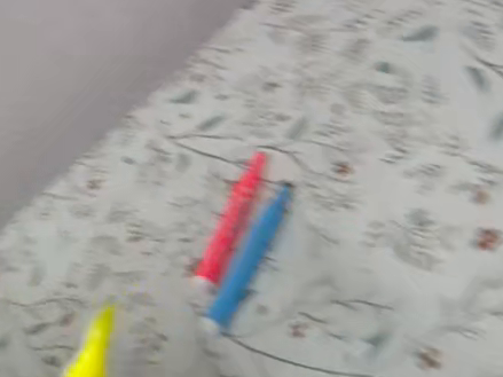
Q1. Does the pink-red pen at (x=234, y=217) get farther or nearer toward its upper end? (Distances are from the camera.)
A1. farther

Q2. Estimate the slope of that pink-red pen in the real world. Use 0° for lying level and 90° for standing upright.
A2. 1 degree

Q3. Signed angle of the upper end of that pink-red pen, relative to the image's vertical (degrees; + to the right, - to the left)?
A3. 24

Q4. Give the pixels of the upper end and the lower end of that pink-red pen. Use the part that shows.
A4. (x=263, y=152) and (x=204, y=282)

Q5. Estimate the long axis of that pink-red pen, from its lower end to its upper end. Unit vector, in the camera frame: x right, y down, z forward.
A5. [0.35, -0.74, 0.57]

